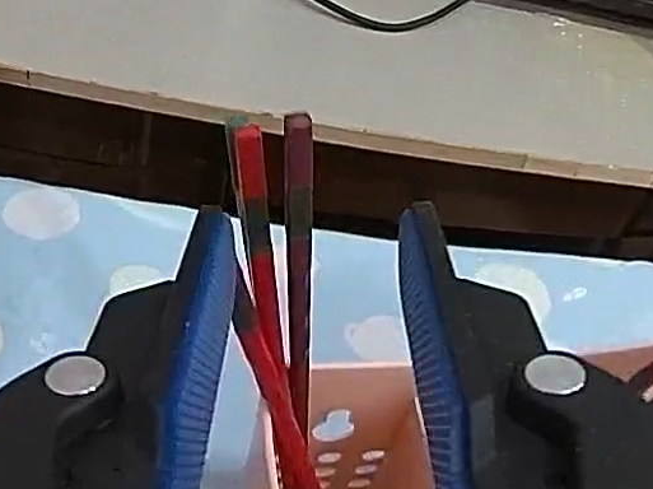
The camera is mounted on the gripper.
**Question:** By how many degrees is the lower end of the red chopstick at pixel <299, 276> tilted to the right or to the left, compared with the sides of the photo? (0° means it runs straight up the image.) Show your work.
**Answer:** Ends: lower <300, 437>; upper <298, 113>
Result: 0°.

